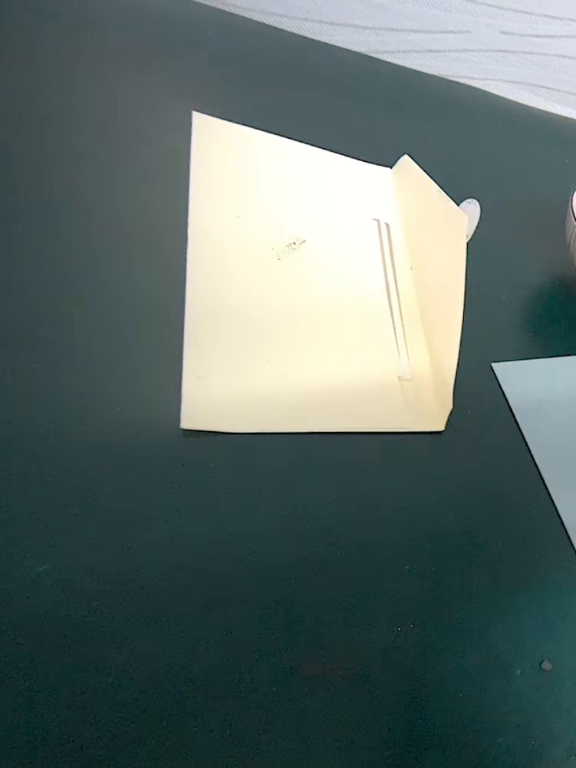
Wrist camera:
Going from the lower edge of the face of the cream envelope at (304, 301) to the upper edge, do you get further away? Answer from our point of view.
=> yes
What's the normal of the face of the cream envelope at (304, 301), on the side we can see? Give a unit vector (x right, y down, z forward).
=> [0.04, -0.62, -0.79]
